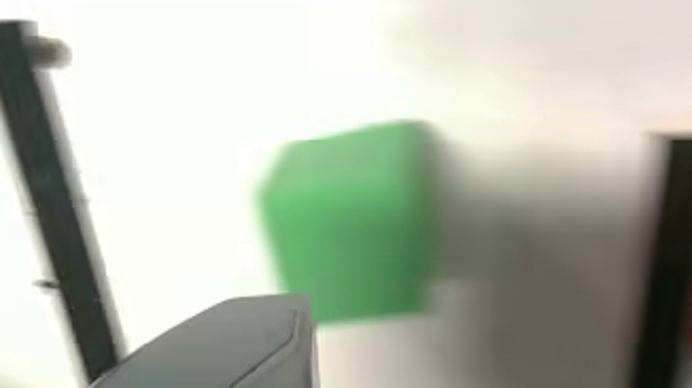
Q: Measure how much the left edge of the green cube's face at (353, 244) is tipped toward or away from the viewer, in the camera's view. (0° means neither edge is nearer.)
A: away by 7 degrees
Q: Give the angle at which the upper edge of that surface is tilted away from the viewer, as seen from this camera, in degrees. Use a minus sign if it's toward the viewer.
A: -26
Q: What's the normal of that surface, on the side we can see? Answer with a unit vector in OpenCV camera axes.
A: x=-0.12, y=0.37, z=-0.92
